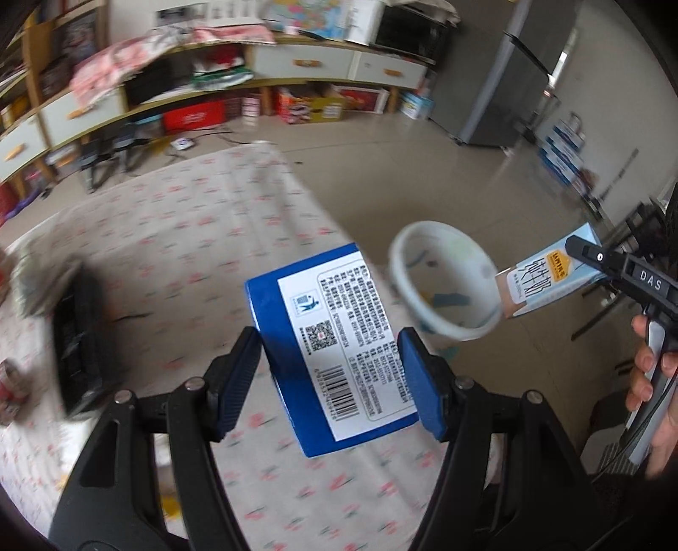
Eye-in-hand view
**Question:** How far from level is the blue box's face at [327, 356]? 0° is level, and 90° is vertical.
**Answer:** 22°

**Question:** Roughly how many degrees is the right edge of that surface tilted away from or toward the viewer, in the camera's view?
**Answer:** 3° toward the viewer

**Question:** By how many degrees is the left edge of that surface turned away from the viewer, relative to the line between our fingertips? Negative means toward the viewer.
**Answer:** 3

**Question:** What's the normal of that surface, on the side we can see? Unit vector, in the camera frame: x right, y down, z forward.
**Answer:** x=-0.01, y=-0.22, z=-0.98

